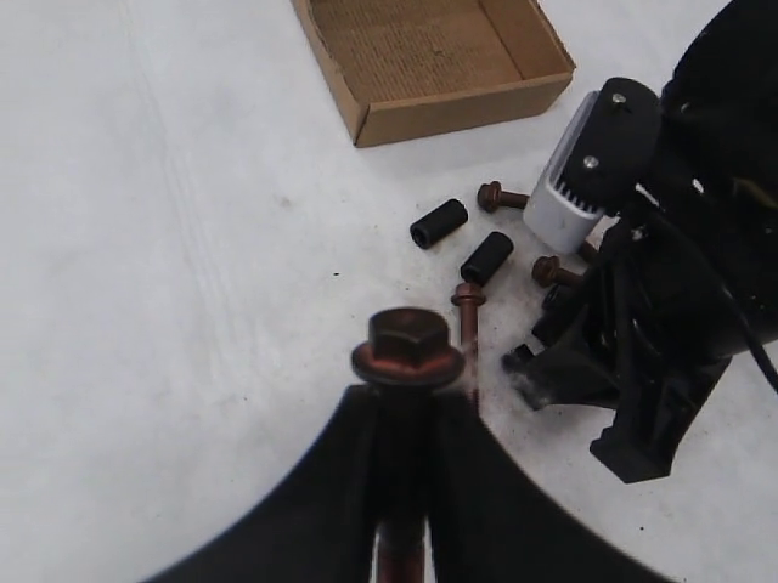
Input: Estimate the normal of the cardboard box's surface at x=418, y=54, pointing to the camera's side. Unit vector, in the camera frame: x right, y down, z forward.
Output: x=0.23, y=-0.42, z=-0.88
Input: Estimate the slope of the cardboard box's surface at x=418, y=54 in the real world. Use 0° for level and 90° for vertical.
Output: 0 degrees
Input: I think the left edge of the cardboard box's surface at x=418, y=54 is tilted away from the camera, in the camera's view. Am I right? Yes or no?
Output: no
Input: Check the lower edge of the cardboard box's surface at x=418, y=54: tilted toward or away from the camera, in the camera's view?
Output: toward
